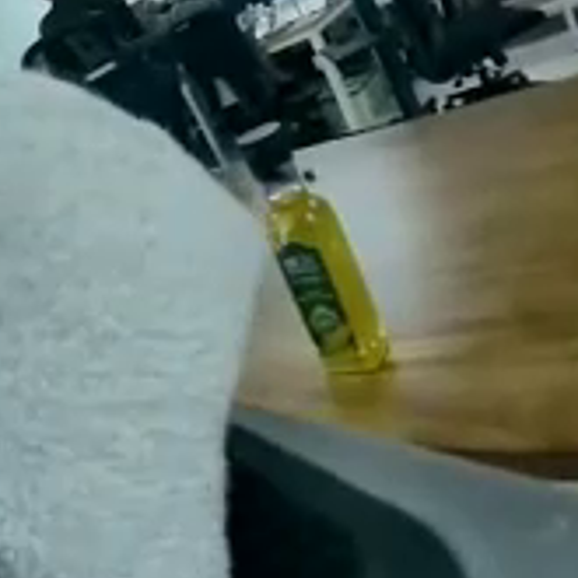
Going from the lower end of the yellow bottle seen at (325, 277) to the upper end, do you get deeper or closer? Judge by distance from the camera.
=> closer
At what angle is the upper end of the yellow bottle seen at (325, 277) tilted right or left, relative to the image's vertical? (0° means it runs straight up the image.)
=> left by 22°
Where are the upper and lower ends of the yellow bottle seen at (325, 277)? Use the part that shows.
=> (286, 183) and (364, 377)
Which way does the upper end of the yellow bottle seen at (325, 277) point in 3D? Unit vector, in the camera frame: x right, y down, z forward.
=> (-0.35, -0.81, -0.46)
